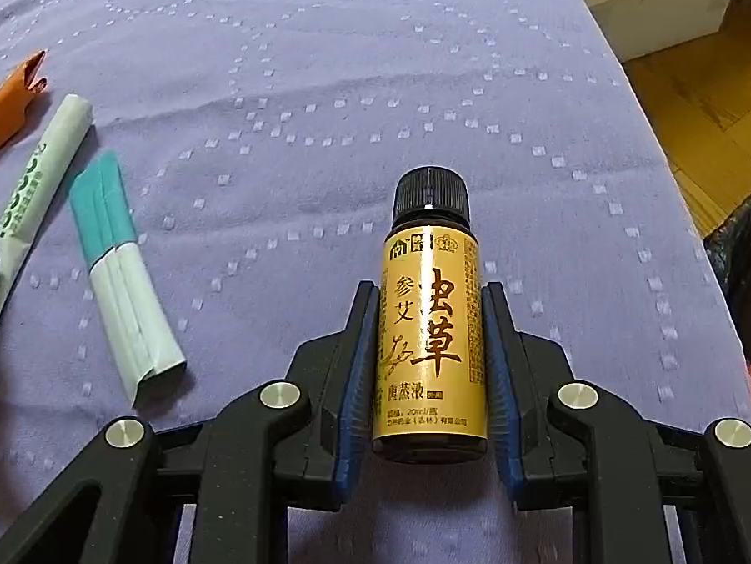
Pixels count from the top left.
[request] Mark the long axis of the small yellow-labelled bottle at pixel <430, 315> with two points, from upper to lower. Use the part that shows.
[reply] <430, 167> and <431, 463>
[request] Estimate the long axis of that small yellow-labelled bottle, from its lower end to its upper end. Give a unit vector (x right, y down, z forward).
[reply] (0.06, -0.85, 0.52)
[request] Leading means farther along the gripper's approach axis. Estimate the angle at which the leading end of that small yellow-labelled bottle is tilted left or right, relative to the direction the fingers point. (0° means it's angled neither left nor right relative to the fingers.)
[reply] 0 degrees
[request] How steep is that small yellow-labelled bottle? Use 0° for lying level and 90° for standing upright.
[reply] 5 degrees
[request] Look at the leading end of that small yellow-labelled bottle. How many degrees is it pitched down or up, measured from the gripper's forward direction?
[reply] Up by 32 degrees
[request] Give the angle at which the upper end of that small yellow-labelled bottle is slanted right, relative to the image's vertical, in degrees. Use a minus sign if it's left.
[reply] 0
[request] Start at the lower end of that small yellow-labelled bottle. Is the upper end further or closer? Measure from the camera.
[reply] Further
